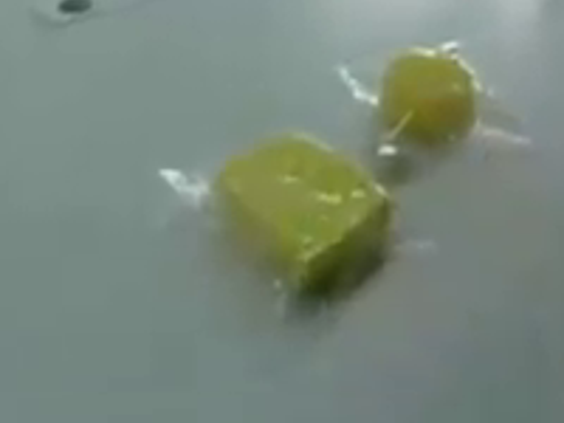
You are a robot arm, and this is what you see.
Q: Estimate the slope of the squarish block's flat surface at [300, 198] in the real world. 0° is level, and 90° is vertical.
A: 3 degrees.
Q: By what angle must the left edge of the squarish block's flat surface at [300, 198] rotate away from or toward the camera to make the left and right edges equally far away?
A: Turn it away from the camera by 6 degrees.
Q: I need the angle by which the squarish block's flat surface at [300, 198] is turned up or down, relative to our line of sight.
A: Up by 43 degrees.
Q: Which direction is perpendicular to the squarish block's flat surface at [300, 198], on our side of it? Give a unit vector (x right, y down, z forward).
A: (0.06, -0.66, -0.75)
